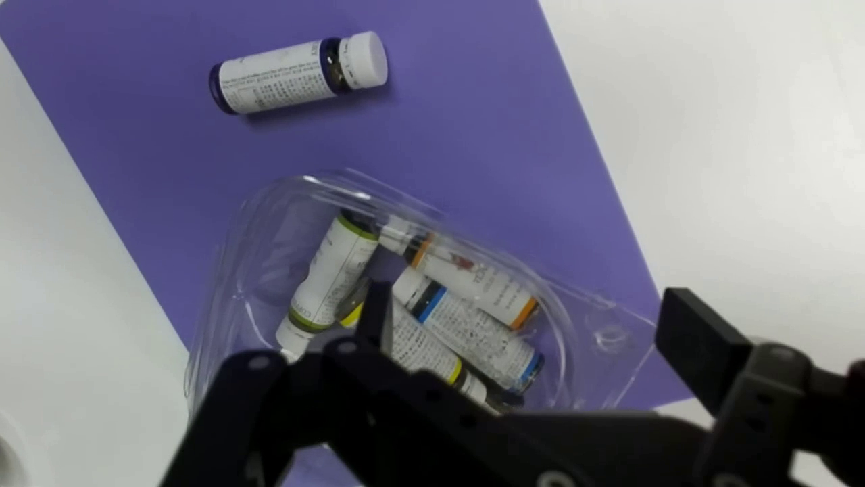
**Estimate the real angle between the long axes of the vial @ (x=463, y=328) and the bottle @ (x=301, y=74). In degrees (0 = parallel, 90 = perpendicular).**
45°.

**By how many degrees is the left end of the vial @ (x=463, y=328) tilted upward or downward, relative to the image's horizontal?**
Up by 37°.

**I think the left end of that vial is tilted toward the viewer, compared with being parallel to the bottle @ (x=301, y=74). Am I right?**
Yes.

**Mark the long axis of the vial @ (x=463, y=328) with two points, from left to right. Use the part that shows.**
(x=397, y=278) and (x=533, y=381)

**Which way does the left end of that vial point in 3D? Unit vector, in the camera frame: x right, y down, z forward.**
[-0.80, -0.60, 0.07]

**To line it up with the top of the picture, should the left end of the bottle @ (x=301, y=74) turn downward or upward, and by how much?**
Turn it up by 13°.

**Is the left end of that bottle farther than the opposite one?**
Yes.

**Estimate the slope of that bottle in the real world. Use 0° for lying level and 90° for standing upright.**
2°.

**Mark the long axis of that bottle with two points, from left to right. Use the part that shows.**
(x=211, y=94) and (x=386, y=54)

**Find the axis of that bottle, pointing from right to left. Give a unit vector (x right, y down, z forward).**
[-0.96, 0.12, 0.24]

